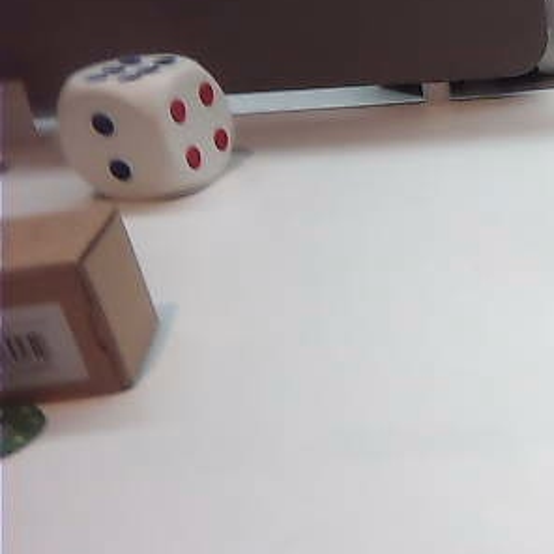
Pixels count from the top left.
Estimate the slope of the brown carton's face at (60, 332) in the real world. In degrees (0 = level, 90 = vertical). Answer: 87°
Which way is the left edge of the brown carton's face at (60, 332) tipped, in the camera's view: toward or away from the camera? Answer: away from the camera
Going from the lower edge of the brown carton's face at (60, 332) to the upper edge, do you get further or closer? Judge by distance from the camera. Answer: closer
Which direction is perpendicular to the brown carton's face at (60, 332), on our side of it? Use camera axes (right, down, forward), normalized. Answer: (-0.11, 0.43, -0.90)
